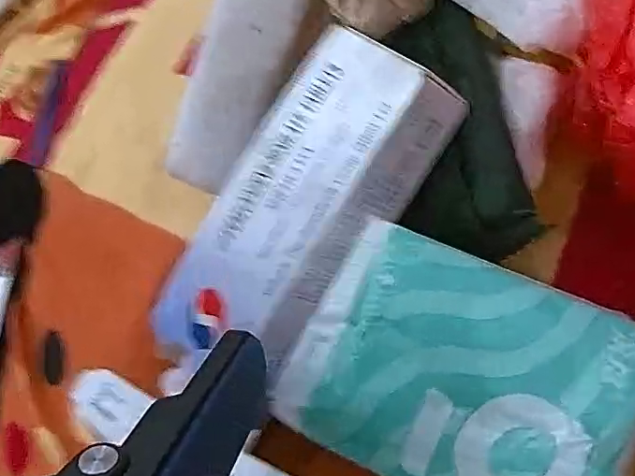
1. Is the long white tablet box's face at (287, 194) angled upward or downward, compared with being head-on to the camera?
up
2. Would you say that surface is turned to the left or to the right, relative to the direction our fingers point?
left
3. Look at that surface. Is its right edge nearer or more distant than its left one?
nearer
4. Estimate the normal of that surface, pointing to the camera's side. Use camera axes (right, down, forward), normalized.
x=-0.68, y=-0.21, z=-0.70
